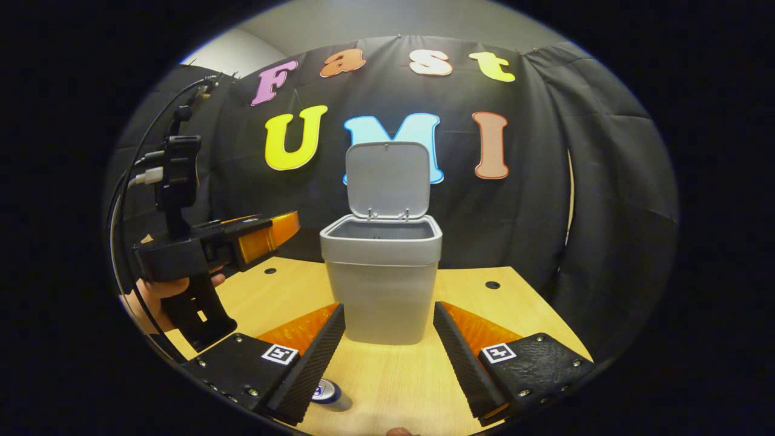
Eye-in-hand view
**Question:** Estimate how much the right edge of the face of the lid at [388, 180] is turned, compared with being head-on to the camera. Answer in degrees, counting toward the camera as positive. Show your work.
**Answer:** Normal (right, down, forward): (-0.07, 0.35, -0.93)
Result: 4

